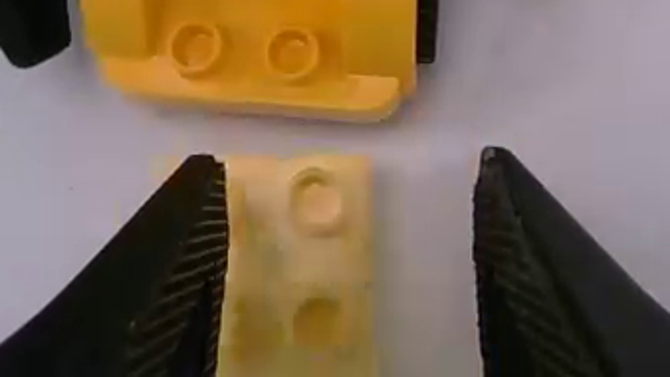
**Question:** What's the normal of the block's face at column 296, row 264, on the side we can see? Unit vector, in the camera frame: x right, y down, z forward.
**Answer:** (-0.05, -0.08, -1.00)

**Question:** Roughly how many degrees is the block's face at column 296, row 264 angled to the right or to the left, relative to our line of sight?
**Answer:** 5 degrees to the left

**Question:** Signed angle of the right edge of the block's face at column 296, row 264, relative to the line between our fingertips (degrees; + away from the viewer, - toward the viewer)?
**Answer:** -1

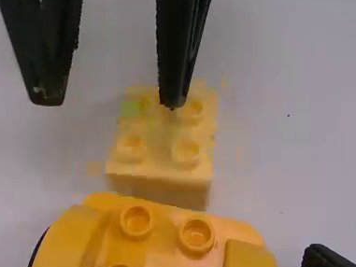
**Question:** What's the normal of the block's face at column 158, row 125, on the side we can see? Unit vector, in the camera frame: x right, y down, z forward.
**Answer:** (0.01, -0.57, -0.82)

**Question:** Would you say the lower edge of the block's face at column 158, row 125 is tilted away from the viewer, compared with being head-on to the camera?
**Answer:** No

